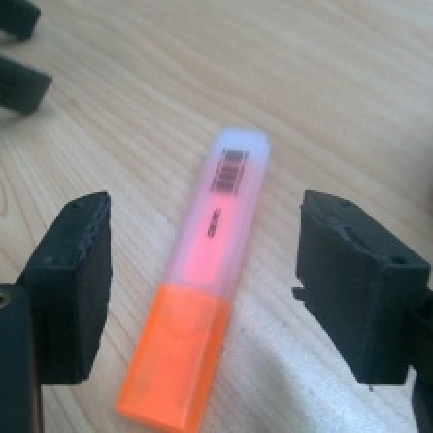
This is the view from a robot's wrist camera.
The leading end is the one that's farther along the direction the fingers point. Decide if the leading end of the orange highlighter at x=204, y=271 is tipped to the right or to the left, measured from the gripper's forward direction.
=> Right.
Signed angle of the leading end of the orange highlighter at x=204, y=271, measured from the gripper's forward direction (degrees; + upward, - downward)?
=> 39
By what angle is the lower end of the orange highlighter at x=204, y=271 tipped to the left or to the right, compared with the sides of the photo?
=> Left by 16°.
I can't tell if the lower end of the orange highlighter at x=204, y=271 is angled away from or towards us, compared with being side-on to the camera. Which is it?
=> Towards.
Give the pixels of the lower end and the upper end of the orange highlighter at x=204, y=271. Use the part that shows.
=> x=158, y=429 and x=245, y=127
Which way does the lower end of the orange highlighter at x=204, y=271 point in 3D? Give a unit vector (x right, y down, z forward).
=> (-0.24, 0.82, -0.53)
